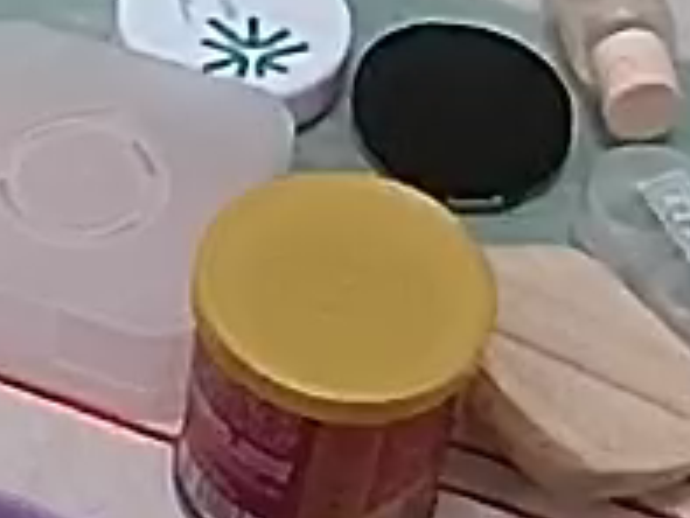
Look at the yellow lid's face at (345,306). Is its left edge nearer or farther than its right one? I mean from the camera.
nearer

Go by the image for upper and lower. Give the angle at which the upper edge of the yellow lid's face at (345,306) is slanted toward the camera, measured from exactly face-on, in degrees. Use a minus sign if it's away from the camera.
-40

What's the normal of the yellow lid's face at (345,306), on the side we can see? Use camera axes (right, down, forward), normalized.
x=0.16, y=-0.65, z=-0.74

